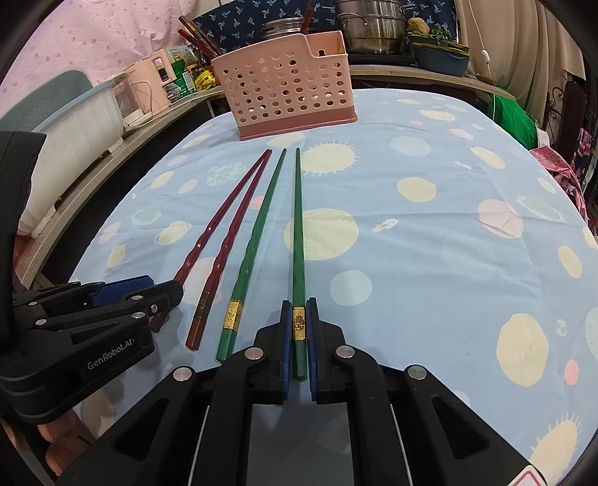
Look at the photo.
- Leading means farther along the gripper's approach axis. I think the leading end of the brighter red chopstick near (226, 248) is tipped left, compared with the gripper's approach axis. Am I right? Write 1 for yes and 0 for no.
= 0
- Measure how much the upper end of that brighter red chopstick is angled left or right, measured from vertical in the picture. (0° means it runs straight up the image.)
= 22 deg right.
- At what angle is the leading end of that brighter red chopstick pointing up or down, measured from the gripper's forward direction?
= 37 deg up.
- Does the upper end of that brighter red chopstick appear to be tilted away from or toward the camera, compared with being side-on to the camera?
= Away.
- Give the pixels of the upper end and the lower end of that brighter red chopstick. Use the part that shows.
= (271, 150) and (190, 349)
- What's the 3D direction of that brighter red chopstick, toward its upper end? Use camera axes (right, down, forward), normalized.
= x=0.14, y=-0.76, z=0.64
